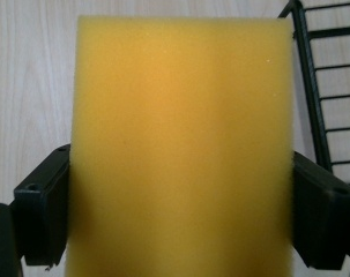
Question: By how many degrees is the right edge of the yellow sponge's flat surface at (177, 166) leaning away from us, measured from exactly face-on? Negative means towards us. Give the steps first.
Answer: Normal (right, down, forward): x=0.13, y=0.03, z=-0.99
Result: 8

